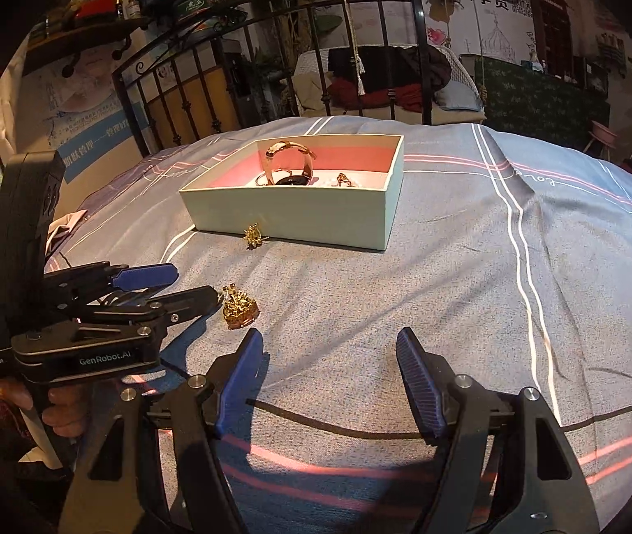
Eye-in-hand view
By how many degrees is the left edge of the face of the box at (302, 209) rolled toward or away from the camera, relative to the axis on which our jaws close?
away by 19 degrees

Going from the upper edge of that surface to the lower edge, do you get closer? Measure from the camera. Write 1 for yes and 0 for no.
0

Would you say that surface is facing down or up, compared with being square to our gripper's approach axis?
down

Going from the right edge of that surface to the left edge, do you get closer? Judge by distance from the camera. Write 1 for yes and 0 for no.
0

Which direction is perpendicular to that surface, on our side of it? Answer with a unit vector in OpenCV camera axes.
[-0.36, 0.66, -0.66]

